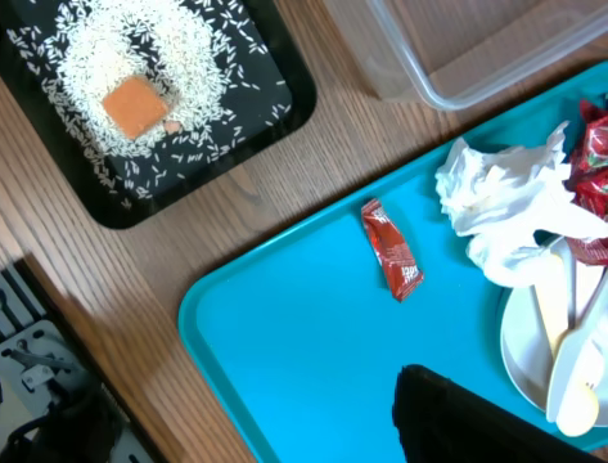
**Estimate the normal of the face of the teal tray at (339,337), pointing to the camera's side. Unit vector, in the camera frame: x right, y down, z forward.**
(0.18, 0.22, -0.96)

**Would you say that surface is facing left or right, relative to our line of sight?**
Right

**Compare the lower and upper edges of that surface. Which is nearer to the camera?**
Upper

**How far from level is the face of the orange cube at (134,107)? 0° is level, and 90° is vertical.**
9°

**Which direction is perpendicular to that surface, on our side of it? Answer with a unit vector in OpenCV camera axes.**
(0.10, 0.10, -0.99)

